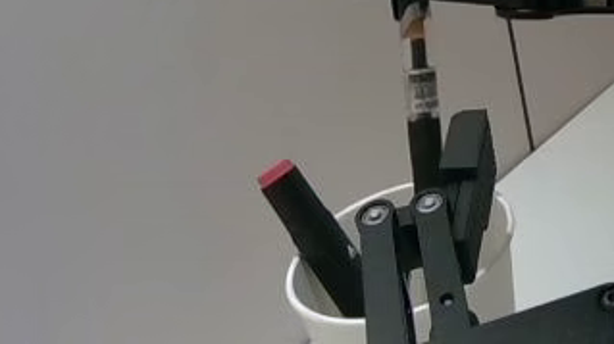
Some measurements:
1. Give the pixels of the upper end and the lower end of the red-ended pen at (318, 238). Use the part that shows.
(273, 165) and (364, 314)
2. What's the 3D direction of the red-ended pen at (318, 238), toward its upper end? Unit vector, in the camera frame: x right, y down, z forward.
x=-0.54, y=-0.84, z=-0.05
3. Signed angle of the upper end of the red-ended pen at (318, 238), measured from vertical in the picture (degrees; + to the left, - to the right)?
31
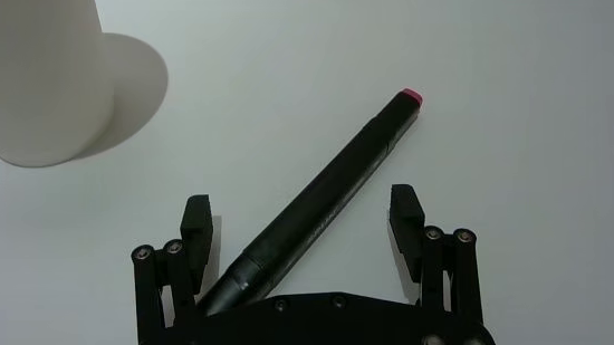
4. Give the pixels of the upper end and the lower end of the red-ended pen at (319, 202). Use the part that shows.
(416, 93) and (211, 322)
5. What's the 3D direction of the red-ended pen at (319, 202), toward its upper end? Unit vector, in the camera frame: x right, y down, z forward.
x=0.62, y=-0.63, z=0.46
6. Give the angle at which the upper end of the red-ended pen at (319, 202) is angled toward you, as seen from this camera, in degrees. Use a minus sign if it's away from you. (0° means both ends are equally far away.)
-29
